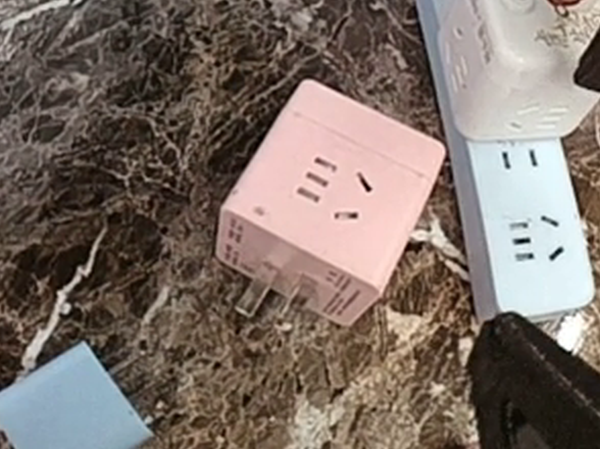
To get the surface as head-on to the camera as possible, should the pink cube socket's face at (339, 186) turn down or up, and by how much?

Turn it 23° down.

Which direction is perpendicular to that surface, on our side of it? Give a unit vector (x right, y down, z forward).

x=0.13, y=-0.34, z=-0.93

